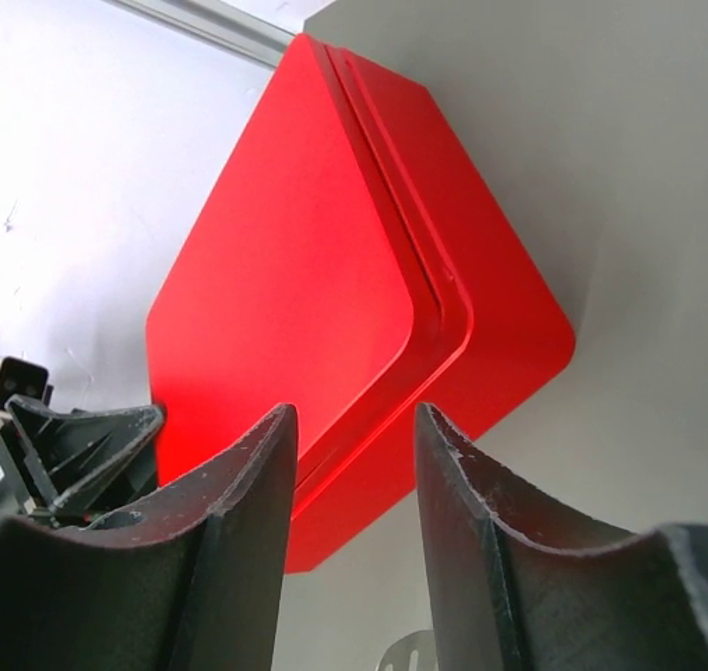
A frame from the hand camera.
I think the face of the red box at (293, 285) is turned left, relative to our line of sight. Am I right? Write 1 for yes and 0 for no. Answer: 1
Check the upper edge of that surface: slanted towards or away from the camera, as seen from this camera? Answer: away from the camera
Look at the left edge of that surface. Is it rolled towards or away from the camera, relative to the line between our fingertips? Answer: away from the camera
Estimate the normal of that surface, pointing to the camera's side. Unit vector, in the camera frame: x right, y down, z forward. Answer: (-0.81, -0.15, -0.57)
